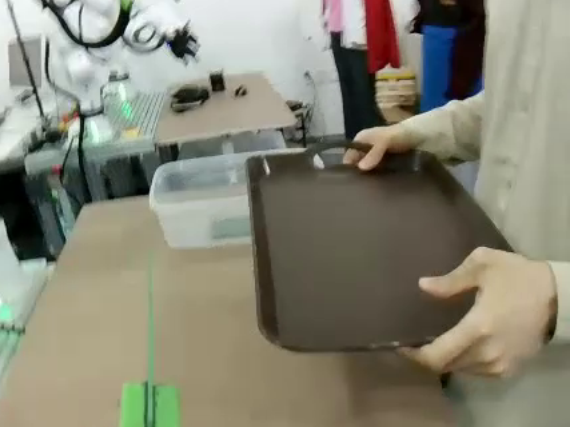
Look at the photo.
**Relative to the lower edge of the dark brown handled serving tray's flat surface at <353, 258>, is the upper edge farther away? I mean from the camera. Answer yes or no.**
yes

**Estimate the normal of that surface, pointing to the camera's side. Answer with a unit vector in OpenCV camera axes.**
(-0.04, -0.86, -0.51)

